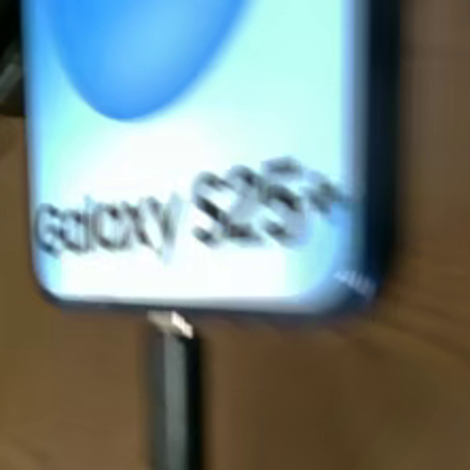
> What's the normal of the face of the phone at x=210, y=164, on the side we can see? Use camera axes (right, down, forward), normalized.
[-0.70, -0.03, -0.72]
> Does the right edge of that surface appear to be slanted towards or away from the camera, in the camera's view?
towards
